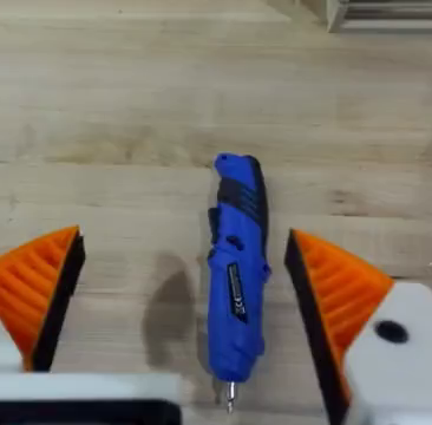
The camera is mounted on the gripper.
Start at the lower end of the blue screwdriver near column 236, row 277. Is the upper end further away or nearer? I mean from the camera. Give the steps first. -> Ends: upper column 245, row 154; lower column 227, row 412
Axis, lower to upper (right, down, forward): (0.08, -0.94, 0.32)
Result: Further away.
